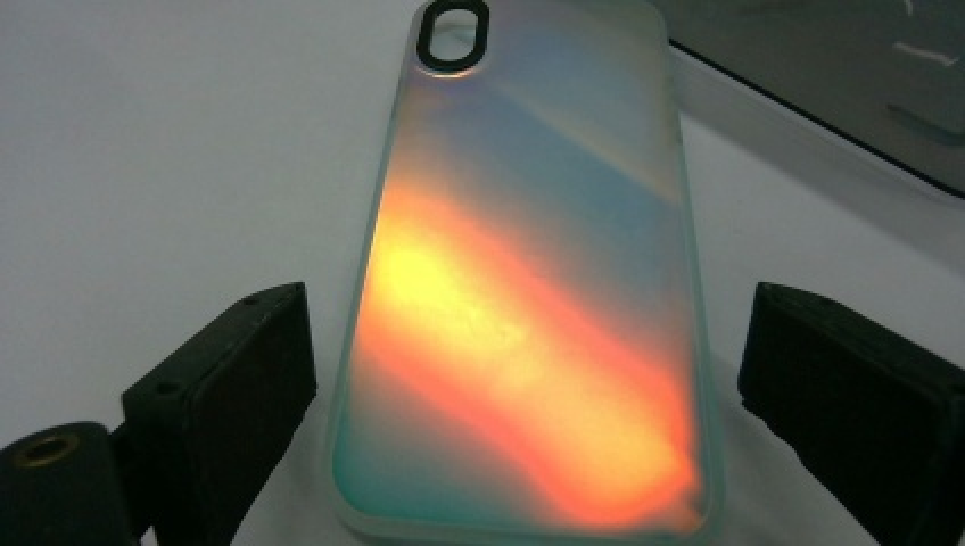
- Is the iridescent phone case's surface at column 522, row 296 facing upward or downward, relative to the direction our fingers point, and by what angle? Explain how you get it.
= Normal (right, down, forward): [0.00, -0.42, -0.91]
Fingers: [-0.01, -0.31, 0.95]
Result: 43 deg upward
